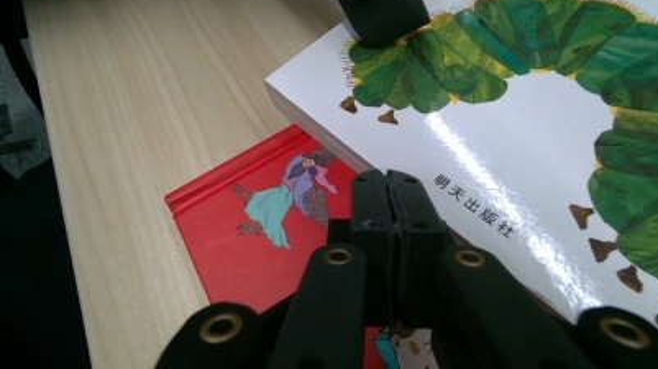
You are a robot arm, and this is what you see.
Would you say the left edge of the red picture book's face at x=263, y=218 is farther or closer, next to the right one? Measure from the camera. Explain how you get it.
Normal (right, down, forward): [-0.12, -0.47, -0.87]
Result: Farther.
